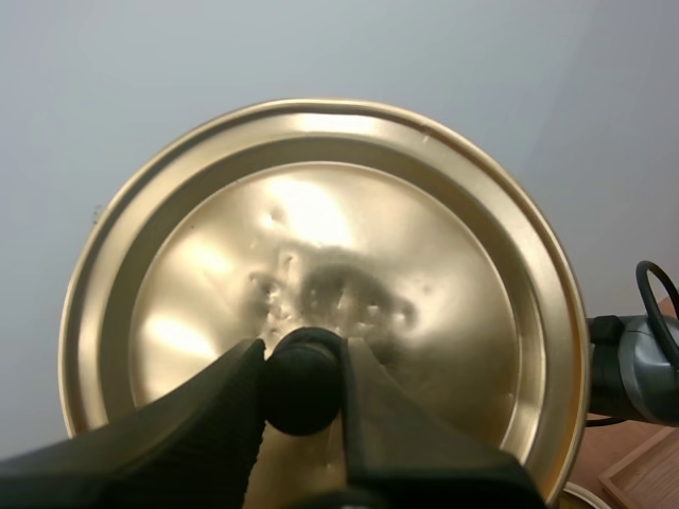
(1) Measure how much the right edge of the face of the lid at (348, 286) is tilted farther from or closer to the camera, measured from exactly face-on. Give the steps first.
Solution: Normal (right, down, forward): [-0.10, -0.02, -0.99]
Result: 4 deg closer
